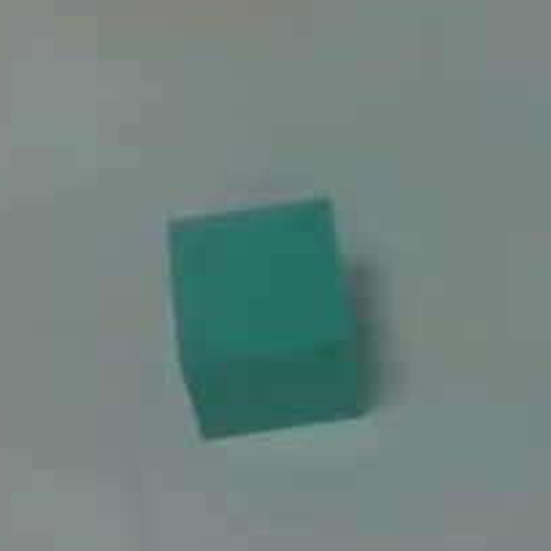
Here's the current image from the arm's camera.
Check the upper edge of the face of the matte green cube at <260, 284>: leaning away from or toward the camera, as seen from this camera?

away from the camera

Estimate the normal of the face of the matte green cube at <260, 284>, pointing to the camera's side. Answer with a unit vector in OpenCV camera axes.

[-0.09, -0.56, -0.82]

